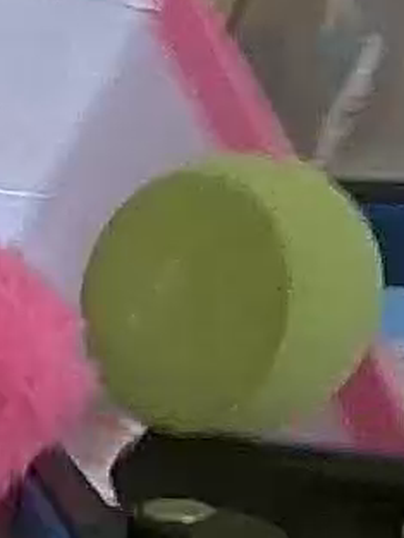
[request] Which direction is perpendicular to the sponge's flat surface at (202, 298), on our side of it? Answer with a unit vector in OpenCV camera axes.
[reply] x=-0.45, y=-0.12, z=-0.89
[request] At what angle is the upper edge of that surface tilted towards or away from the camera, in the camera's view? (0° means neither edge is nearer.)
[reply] 6 degrees away
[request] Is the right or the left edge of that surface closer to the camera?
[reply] right
